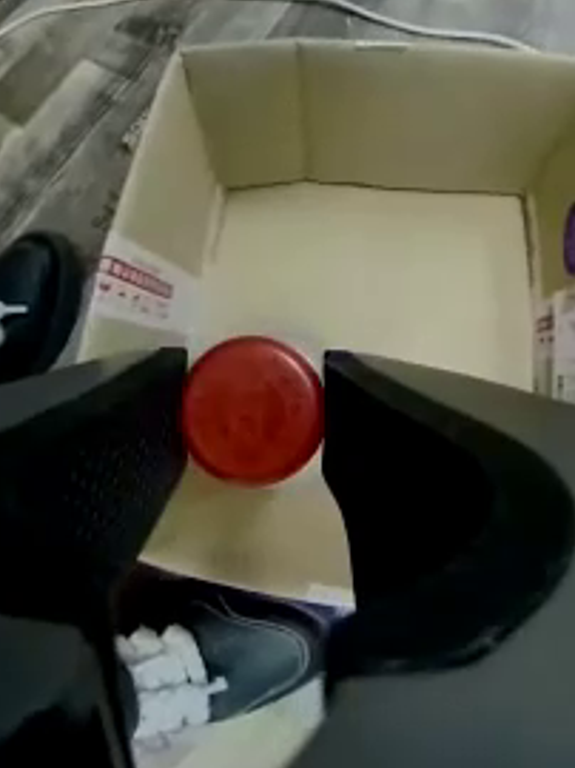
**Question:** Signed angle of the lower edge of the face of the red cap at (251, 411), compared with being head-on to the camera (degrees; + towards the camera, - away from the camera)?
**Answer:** -7

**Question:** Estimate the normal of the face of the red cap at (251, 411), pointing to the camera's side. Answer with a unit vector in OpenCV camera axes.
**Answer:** (0.01, 0.06, -1.00)

